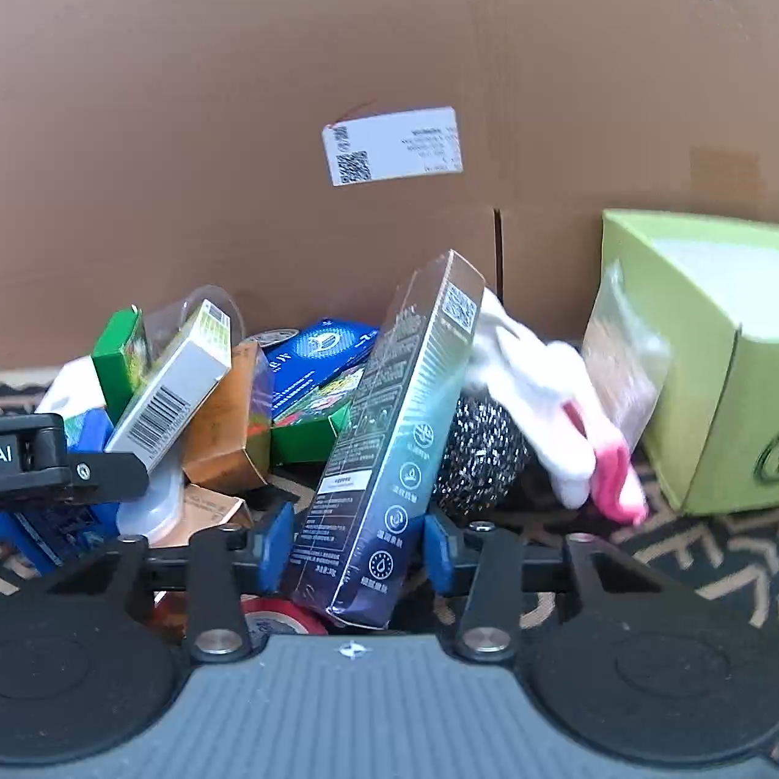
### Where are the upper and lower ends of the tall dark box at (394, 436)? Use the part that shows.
(452, 249) and (330, 620)

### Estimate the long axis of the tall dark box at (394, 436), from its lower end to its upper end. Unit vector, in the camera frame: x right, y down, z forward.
(0.28, -0.80, 0.54)

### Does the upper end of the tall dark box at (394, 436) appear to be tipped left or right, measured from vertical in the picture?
Right

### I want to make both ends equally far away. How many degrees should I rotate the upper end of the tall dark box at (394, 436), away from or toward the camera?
Turn it toward the camera by 33°

